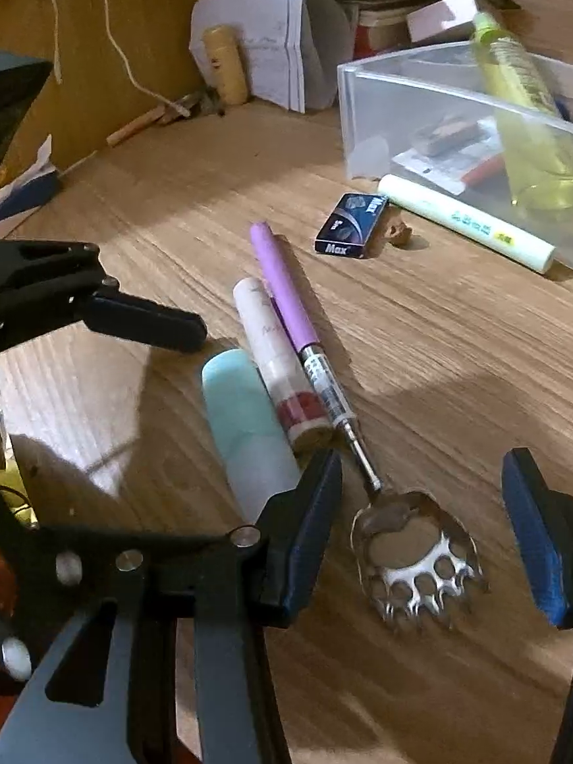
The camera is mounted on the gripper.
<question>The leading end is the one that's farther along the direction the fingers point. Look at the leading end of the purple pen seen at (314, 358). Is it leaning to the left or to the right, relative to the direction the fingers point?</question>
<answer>To the left</answer>
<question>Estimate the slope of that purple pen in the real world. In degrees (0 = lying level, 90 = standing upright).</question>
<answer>1°</answer>
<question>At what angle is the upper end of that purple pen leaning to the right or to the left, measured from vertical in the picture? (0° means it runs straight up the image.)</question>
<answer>To the left by 25°</answer>
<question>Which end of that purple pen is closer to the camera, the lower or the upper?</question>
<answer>The lower end</answer>
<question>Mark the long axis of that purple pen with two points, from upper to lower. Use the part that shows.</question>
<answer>(256, 222) and (380, 491)</answer>
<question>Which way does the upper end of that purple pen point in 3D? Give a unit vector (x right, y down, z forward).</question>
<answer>[-0.30, -0.75, 0.59]</answer>
